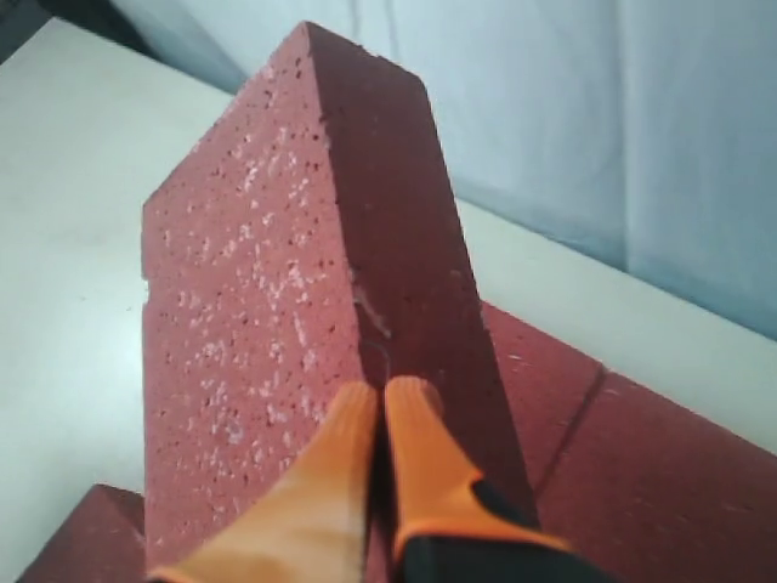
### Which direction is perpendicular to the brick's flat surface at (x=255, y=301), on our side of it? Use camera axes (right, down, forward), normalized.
[-0.72, -0.09, -0.69]

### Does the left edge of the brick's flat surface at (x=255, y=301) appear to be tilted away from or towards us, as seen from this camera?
Away

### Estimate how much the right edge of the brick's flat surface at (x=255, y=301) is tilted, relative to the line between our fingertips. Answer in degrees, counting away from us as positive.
-47

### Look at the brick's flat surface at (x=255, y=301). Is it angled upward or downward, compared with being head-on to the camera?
Up

